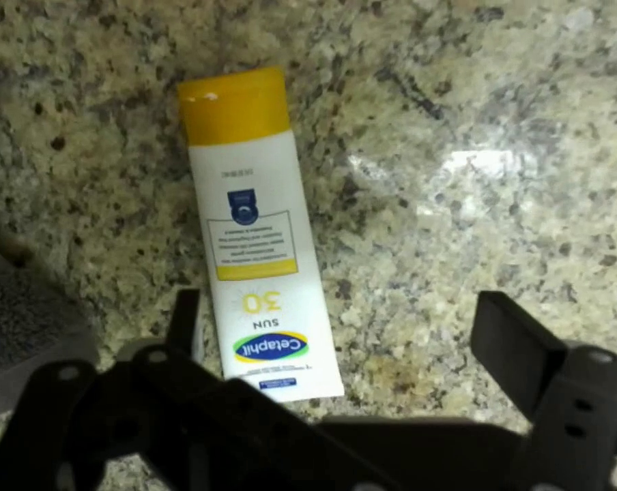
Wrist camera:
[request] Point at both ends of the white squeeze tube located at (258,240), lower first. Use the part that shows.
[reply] (286,405) and (230,72)
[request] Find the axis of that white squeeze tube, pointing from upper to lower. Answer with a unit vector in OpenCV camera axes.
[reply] (0.11, 0.91, 0.40)
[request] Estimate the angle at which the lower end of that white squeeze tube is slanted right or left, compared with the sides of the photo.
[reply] 10 degrees right
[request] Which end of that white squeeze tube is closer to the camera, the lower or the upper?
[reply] The upper end
